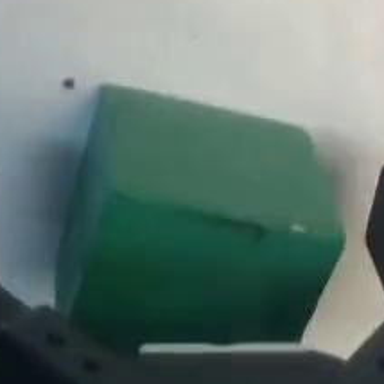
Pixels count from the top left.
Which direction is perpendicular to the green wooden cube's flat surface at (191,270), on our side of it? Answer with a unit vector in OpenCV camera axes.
[0.07, 0.51, -0.85]

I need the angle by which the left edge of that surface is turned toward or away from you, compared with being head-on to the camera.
5 degrees toward

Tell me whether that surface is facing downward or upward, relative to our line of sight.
down

